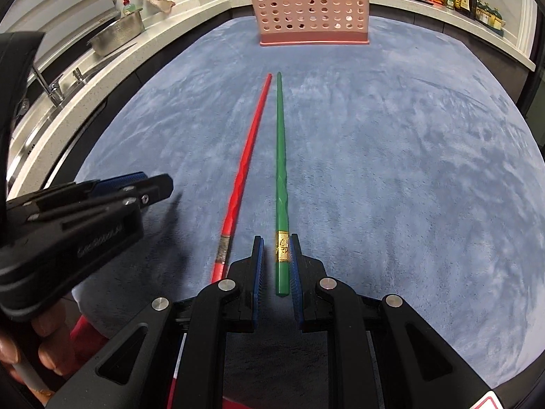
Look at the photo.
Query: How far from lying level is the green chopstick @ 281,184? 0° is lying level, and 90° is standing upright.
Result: 1 degree
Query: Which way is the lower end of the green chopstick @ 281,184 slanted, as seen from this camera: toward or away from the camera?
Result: Toward
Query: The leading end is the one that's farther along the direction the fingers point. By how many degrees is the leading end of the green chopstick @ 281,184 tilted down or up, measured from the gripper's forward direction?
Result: Up by 43 degrees
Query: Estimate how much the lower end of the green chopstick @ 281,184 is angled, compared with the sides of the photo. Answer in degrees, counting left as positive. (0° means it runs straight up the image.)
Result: -1
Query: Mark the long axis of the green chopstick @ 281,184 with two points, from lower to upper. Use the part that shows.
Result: 282,296 and 279,72
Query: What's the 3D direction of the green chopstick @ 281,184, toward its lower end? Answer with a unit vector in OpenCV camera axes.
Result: [-0.01, 0.88, -0.47]
